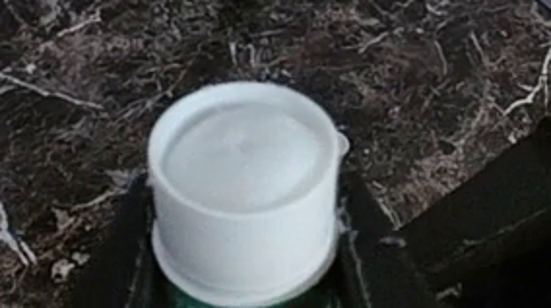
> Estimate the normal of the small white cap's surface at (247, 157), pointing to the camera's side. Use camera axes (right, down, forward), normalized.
(0.01, -0.44, -0.90)
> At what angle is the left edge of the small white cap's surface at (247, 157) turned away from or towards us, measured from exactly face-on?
2 degrees away from us.
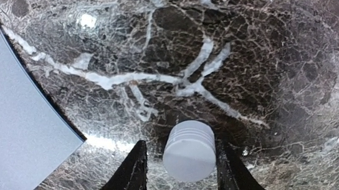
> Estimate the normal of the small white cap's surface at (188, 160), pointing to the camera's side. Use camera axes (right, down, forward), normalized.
(-0.16, 0.24, -0.96)
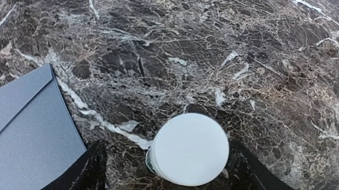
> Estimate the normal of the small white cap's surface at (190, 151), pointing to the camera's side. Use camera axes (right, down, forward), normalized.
(0.18, -0.26, -0.95)
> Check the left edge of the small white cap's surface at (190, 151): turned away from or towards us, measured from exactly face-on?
Towards us.
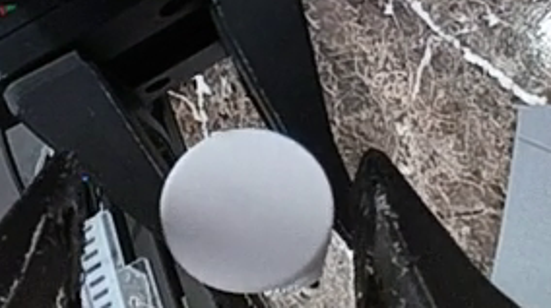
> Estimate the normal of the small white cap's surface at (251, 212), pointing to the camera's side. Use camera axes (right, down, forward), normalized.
(-0.06, -0.04, -1.00)
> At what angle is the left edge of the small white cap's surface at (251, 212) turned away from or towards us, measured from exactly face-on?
5 degrees away from us.
